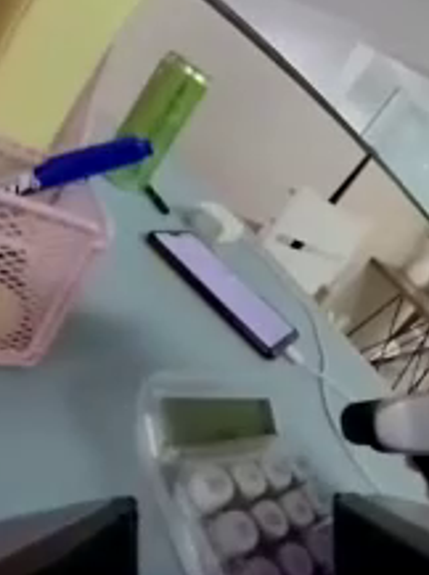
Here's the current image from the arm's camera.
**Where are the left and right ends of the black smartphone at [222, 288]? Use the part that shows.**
[156, 227] and [287, 349]

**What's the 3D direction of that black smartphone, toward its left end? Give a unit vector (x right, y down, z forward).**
x=-0.71, y=-0.67, z=0.22

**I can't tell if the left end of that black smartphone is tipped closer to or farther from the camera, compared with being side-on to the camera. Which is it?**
Farther.

